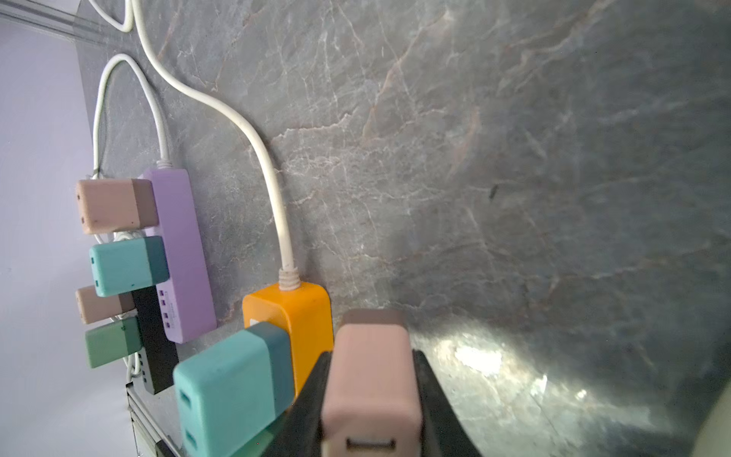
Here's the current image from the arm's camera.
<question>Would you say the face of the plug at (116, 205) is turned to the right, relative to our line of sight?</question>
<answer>yes</answer>
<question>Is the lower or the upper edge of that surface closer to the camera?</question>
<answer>the lower edge</answer>
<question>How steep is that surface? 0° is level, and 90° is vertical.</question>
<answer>89°</answer>
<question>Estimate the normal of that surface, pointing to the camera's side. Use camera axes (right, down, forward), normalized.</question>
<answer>x=0.81, y=-0.09, z=-0.58</answer>
